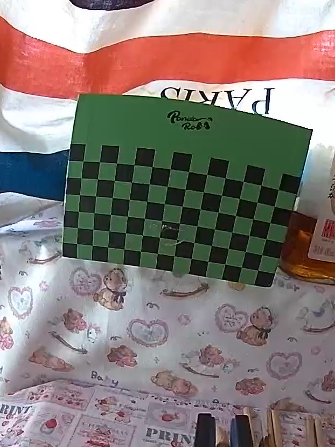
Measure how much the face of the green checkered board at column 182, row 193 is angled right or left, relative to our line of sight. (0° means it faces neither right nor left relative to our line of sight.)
4 degrees left.
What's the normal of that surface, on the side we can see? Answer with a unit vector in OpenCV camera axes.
(-0.11, 0.22, -0.97)
